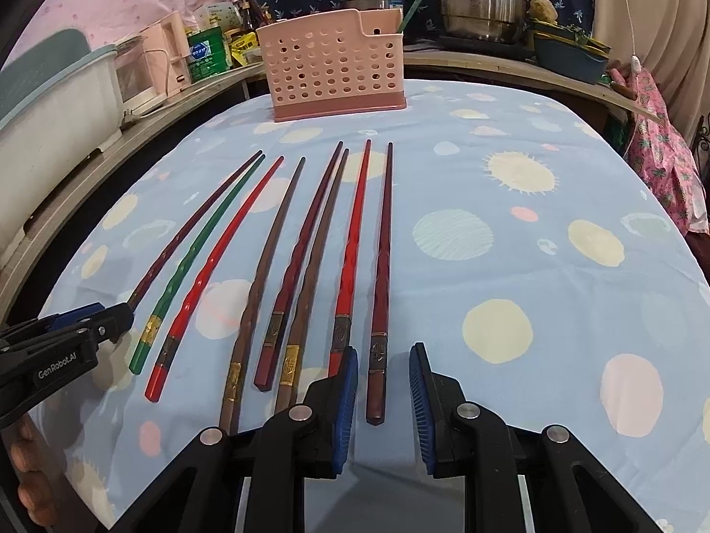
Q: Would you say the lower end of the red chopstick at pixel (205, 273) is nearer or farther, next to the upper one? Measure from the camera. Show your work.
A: Ends: lower (150, 401); upper (283, 156)
Axis, upper to lower (right, down, forward): (-0.17, 0.74, -0.65)
Result: Nearer.
